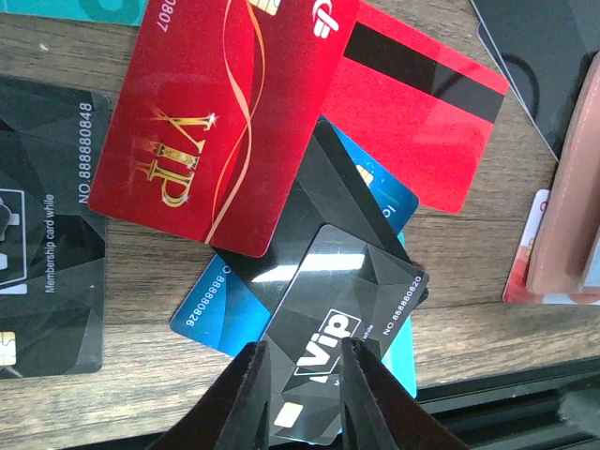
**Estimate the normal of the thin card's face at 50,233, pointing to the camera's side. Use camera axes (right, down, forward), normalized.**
(0.32, 0.27, -0.91)

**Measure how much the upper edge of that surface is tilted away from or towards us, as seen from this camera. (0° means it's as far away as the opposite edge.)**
18 deg towards us.

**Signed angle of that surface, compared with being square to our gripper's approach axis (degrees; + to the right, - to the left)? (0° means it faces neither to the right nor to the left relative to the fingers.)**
20

